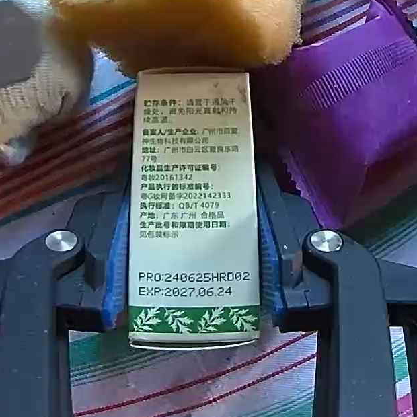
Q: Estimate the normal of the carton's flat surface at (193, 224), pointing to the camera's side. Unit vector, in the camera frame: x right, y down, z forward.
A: [0.00, -0.15, -0.99]
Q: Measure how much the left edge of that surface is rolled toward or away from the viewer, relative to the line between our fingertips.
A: Away by 3°.
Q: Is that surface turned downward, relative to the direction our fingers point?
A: Nope.
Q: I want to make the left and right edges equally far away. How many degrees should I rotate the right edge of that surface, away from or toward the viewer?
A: Turn it away from the viewer by 2°.
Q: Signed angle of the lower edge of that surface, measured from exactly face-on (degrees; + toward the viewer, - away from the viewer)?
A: 6
